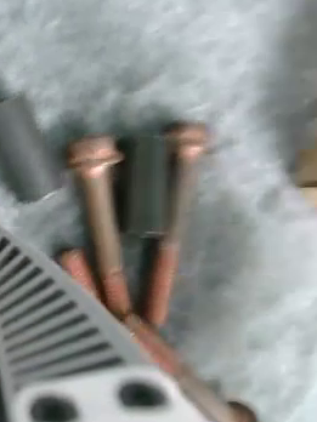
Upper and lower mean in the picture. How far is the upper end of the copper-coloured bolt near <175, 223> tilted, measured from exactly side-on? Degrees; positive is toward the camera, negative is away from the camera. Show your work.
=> Ends: upper <197, 123>; lower <154, 325>
Axis, lower to upper (right, down, forward): (0.22, -0.97, 0.07)
Result: -3
